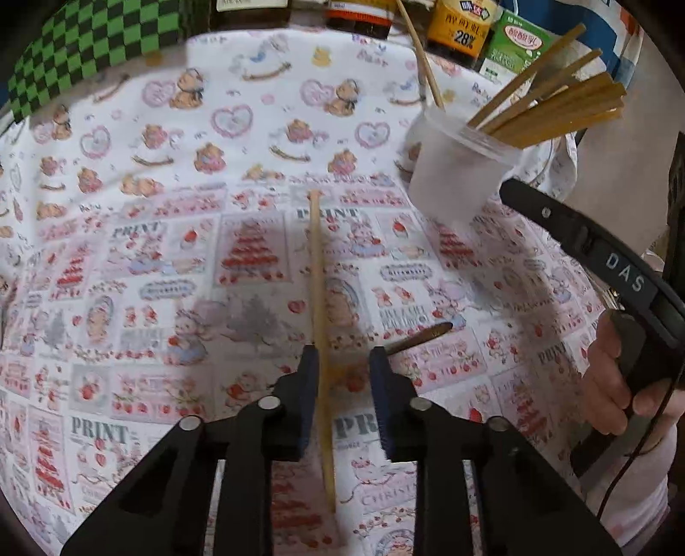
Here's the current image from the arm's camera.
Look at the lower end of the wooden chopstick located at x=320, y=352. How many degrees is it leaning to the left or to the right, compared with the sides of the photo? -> 3 degrees right
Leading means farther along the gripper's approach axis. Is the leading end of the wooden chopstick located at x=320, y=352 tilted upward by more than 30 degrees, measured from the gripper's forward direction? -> yes
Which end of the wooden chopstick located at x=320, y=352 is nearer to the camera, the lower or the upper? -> lower
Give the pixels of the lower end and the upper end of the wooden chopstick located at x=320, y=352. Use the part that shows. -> x=332, y=512 and x=315, y=189
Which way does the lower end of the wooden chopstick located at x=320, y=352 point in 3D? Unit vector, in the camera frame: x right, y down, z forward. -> [0.08, 0.81, -0.58]
